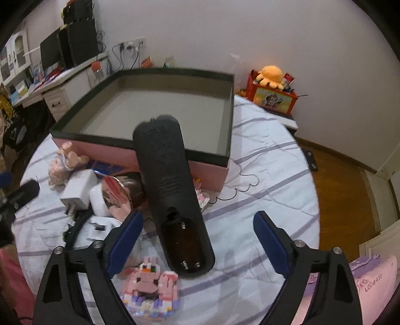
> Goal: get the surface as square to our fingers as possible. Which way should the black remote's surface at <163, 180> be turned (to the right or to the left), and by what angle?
0°
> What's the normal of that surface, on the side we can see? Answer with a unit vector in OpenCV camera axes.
x=0.02, y=-0.15, z=-0.99
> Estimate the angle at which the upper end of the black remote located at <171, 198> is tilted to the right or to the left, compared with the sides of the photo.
15° to the left
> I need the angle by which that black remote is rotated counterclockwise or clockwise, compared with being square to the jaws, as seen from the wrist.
16° counterclockwise
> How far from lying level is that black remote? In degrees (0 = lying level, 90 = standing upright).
27°
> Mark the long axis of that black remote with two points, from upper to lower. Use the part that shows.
<152, 117> and <196, 277>
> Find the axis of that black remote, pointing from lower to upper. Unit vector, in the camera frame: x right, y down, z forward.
x=-0.27, y=-0.95, z=0.14
